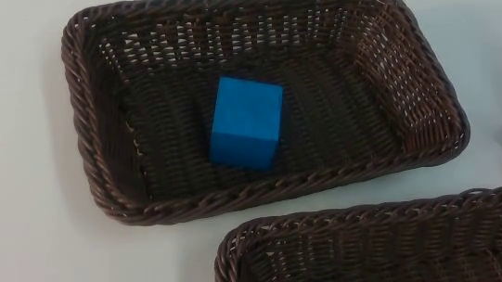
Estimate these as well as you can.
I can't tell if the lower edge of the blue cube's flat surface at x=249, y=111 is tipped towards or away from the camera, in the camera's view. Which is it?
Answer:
towards the camera
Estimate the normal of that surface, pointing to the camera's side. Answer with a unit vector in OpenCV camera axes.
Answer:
(0.11, -0.49, -0.86)
